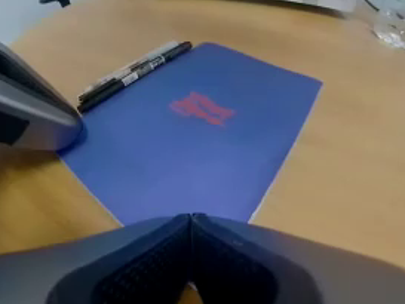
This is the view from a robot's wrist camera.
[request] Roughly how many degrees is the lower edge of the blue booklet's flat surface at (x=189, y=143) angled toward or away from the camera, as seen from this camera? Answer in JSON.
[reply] {"direction": "toward", "degrees": 40}
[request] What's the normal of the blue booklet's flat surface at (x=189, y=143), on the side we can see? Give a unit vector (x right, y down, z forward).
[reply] (0.03, -0.61, -0.79)
